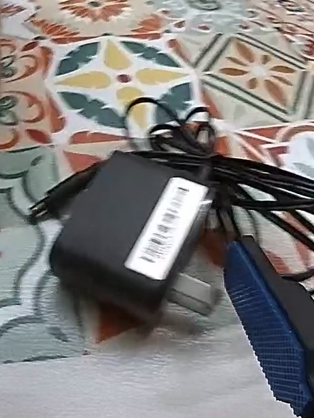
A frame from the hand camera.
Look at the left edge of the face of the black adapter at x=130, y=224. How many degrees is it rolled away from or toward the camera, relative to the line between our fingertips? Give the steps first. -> Normal (right, down, forward): x=-0.01, y=-0.51, z=-0.86
Line between the fingertips: x=0.99, y=-0.01, z=0.14
Result: Away from the camera by 7 degrees.
